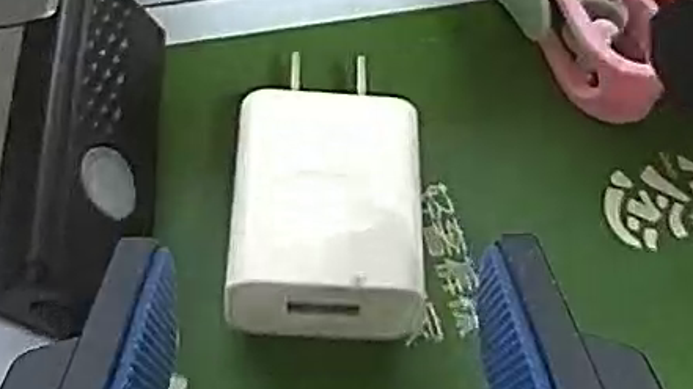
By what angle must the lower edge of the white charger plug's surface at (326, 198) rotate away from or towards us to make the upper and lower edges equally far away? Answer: Turn it away from us by 30°
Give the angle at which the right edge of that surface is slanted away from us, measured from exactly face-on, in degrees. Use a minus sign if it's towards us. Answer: 7
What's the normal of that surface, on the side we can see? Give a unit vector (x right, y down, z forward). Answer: [0.12, -0.50, -0.86]
